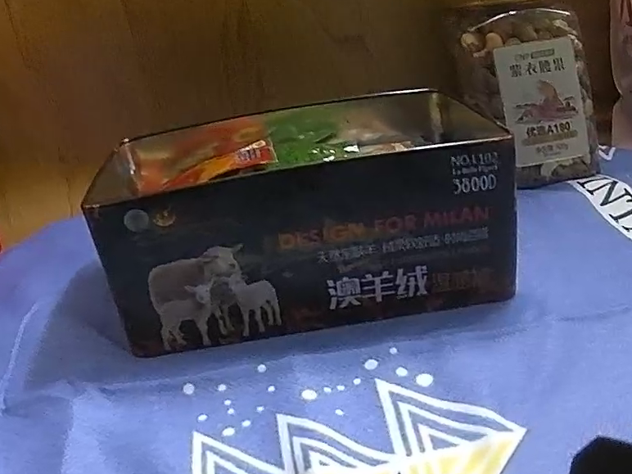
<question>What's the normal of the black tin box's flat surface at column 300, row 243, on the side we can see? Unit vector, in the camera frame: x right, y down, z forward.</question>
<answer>[0.11, 0.37, -0.92]</answer>
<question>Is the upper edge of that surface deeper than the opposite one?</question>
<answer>no</answer>
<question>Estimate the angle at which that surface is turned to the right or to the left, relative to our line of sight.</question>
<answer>6° right</answer>
